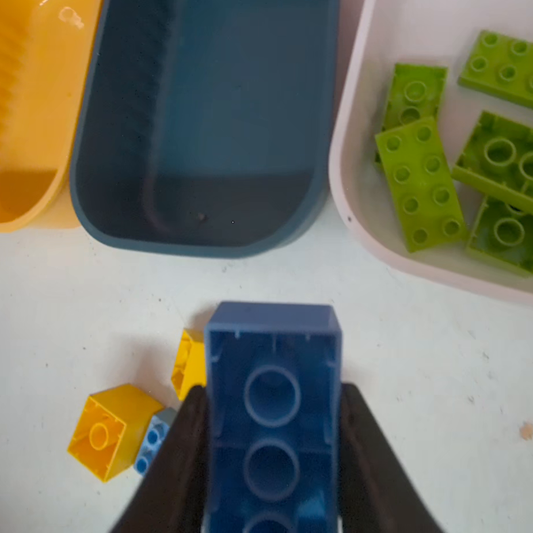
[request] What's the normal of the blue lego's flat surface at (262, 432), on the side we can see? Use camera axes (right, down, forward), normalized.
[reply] (-0.10, 0.07, -0.99)
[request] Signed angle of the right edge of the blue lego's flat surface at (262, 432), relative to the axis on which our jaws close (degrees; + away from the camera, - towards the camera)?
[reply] -6
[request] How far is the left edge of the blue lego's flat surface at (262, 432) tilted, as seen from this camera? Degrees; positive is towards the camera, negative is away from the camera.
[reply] -7
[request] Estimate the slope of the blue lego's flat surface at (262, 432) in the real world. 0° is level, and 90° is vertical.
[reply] 15°
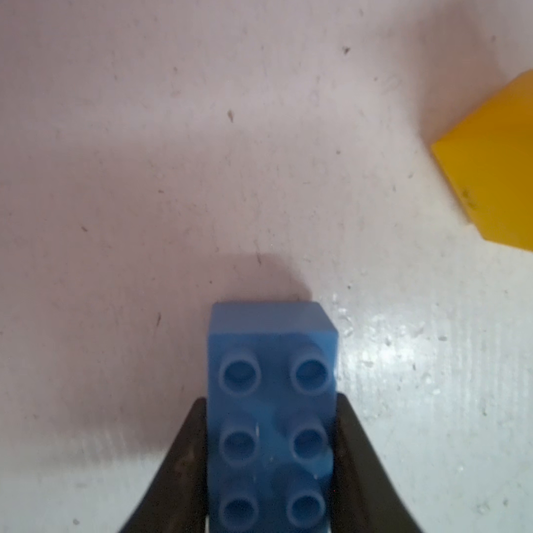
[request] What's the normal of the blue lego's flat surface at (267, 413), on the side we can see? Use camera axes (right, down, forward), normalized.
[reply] (0.08, 0.15, -0.99)
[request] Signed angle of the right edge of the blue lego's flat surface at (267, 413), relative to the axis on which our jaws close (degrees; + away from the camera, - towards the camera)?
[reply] 3
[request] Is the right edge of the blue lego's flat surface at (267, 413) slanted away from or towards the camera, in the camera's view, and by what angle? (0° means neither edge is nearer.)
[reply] Away by 6°
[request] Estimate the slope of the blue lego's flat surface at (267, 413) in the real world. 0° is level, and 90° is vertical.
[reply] 6°
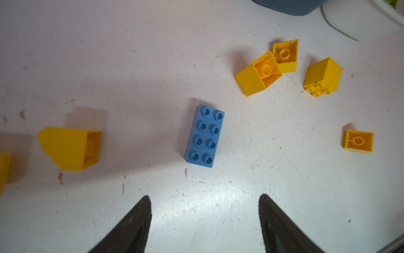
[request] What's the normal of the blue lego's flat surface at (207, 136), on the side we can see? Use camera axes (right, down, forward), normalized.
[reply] (0.24, -0.06, -0.97)
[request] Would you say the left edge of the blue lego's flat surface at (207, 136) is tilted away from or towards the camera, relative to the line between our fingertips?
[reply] Towards
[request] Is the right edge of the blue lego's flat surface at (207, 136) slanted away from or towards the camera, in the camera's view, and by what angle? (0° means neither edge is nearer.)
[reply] Away by 16°
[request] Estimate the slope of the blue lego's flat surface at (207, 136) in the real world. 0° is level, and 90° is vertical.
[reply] 3°
